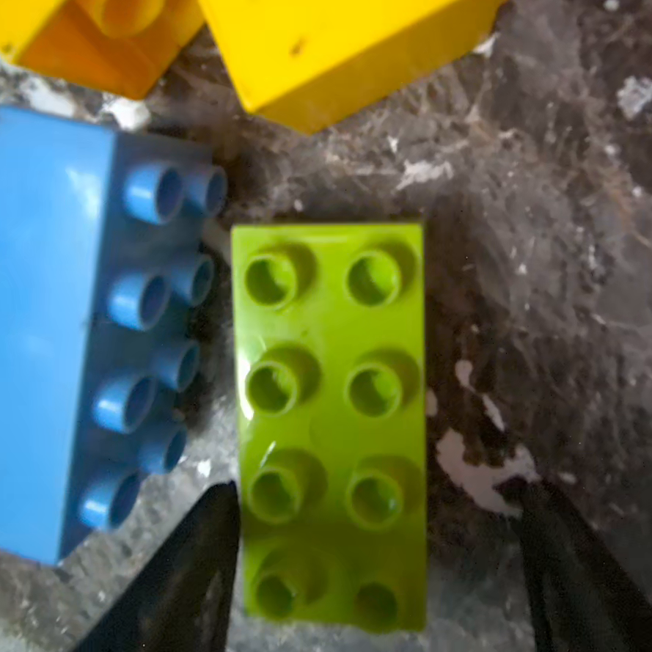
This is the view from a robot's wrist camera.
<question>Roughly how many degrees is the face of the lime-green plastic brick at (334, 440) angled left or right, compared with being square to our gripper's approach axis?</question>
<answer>left by 8 degrees</answer>
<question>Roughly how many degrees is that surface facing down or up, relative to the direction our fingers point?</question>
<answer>up by 24 degrees</answer>
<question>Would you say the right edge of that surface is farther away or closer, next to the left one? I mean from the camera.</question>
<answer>closer</answer>
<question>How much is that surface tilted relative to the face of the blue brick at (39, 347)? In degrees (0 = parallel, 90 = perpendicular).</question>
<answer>2 degrees</answer>
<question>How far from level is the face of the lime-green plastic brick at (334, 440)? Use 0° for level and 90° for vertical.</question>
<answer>2 degrees</answer>
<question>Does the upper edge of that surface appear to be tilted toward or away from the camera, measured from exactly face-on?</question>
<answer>toward the camera</answer>
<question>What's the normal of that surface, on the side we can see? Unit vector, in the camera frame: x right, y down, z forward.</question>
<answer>[-0.21, 0.23, -0.95]</answer>
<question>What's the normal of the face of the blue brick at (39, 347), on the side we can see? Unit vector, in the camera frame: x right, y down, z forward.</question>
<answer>[-0.22, 0.25, -0.94]</answer>
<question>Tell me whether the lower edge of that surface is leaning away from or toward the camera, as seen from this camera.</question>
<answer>away from the camera</answer>
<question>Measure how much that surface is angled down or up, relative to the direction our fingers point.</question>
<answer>up by 22 degrees</answer>
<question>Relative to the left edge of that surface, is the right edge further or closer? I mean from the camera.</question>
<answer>closer</answer>
